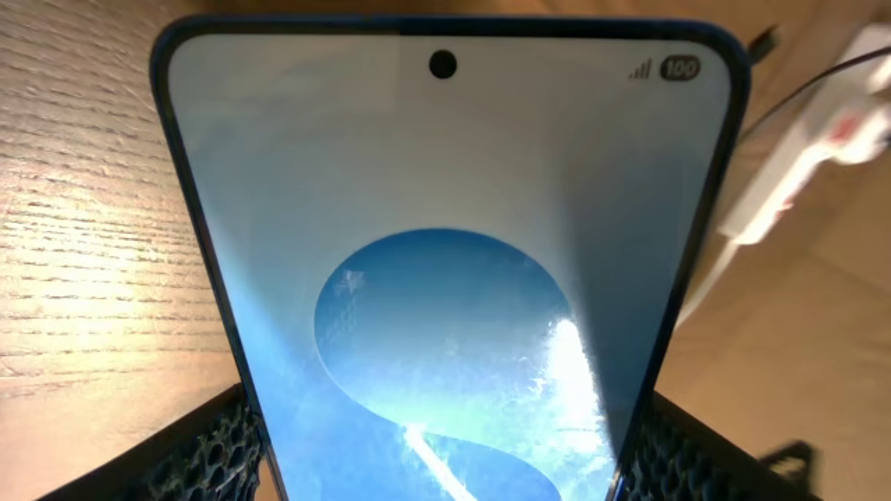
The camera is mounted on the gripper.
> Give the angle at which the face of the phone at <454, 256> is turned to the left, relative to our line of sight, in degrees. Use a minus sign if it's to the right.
3
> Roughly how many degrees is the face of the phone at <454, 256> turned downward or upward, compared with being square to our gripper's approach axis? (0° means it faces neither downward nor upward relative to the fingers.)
0°
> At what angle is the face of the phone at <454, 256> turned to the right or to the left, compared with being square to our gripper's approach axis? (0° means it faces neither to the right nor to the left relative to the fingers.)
3° left
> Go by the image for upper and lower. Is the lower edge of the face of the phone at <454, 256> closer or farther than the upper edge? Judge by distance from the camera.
Farther
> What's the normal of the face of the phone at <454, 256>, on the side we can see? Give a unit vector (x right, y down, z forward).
(-0.06, 0.44, -0.89)
